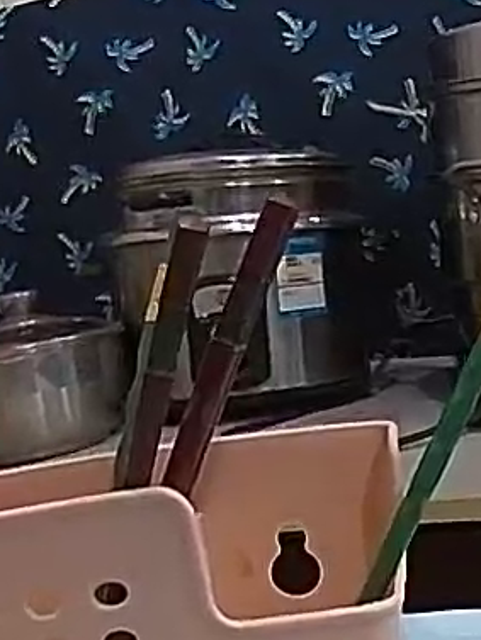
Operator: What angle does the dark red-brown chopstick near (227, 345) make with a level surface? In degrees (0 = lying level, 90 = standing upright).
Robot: 64°
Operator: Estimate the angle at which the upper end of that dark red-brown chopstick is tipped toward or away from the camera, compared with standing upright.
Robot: 6° toward
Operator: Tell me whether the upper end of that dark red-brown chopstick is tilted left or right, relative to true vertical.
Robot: right
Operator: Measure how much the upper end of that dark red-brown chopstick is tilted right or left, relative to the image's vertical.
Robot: 20° right
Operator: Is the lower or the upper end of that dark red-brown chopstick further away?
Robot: lower
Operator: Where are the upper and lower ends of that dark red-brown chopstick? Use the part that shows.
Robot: (283, 201) and (176, 492)
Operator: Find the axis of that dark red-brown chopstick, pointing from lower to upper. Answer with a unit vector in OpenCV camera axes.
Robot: [0.32, -0.94, -0.16]
